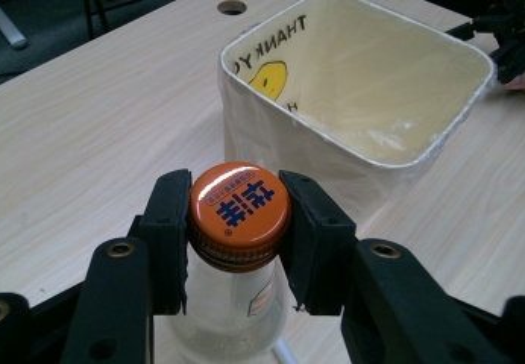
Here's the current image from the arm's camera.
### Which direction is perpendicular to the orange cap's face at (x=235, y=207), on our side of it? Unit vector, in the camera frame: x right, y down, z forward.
[0.12, -0.64, -0.76]

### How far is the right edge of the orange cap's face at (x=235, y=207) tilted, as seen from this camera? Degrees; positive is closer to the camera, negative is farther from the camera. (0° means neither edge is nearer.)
-4

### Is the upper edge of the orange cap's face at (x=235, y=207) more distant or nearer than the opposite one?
more distant

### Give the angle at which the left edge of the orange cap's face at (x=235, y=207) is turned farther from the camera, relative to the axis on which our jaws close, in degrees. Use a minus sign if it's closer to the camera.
1

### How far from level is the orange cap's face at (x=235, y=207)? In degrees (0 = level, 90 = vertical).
6°

